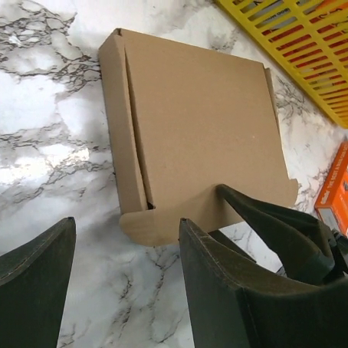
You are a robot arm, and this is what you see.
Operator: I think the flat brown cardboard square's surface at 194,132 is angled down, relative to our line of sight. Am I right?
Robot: No.
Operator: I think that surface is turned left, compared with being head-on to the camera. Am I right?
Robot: No.
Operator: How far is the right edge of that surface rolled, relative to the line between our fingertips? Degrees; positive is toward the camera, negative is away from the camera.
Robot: -35
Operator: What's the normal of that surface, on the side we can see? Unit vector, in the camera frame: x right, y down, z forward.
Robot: [0.66, -0.15, -0.74]
